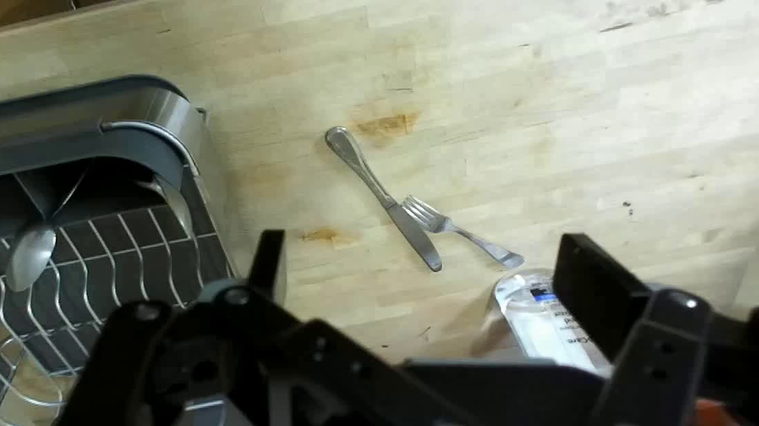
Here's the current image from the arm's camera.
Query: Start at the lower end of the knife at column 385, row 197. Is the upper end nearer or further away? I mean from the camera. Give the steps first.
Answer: Ends: upper column 329, row 128; lower column 442, row 268
Axis, lower to upper (right, down, forward): [-0.51, -0.62, -0.59]
Result: Nearer.
